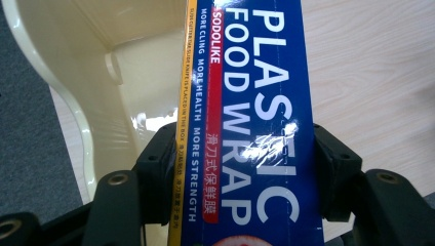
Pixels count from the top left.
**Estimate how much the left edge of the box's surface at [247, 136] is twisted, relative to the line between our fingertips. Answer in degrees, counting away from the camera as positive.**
-3

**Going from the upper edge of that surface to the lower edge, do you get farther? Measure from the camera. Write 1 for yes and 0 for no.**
0

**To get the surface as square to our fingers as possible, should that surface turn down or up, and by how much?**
turn it down by 35°

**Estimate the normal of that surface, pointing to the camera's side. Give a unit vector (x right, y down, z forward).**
(0.05, -0.30, -0.95)

